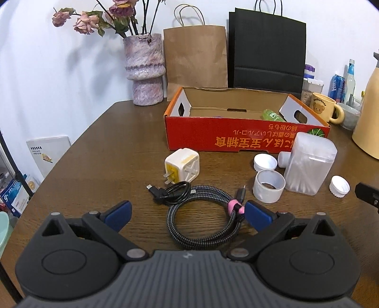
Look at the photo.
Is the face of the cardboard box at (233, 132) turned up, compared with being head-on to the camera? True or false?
false
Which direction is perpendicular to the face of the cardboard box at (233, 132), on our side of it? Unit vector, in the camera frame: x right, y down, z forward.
(-0.08, 0.61, -0.79)
